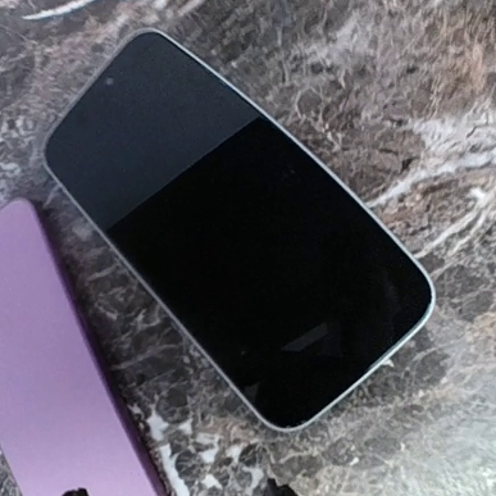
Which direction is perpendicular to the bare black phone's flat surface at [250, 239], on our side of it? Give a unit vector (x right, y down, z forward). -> [-0.19, -0.07, -0.98]
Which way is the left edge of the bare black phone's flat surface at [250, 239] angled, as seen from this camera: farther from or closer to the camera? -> Farther
